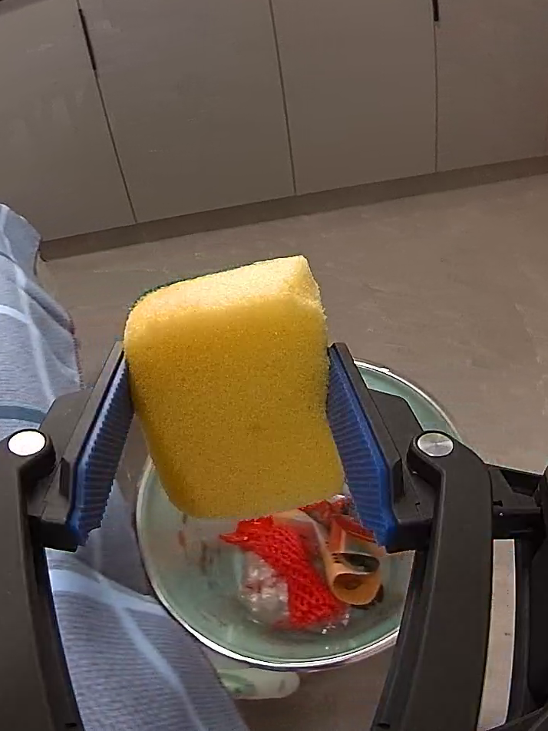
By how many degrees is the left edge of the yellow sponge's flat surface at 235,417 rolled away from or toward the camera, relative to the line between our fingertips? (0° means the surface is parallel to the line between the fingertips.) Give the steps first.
Normal (right, down, forward): [0.11, 0.43, -0.89]
Line between the fingertips: [0.99, -0.01, 0.10]
Result: toward the camera by 1°
